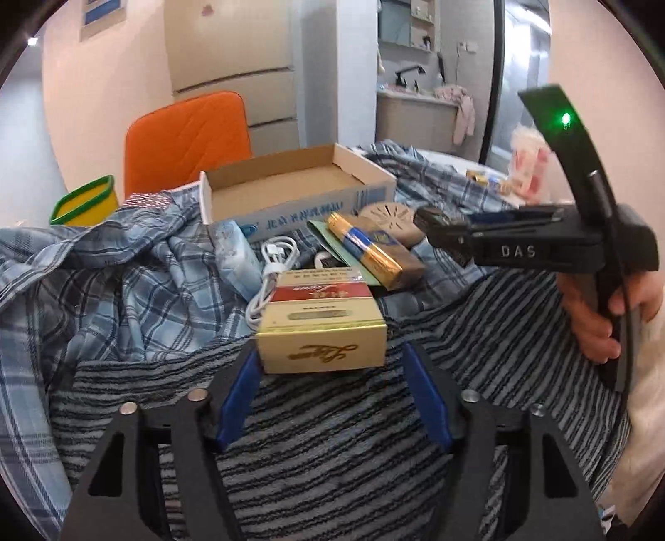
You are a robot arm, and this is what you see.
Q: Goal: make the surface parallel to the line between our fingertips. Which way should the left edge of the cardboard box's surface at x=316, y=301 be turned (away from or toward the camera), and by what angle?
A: turn it 4 degrees toward the camera
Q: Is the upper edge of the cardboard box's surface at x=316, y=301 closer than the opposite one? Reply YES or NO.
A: NO
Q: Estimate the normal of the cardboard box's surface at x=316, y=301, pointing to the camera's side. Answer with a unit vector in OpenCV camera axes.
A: x=-0.06, y=-0.94, z=-0.35
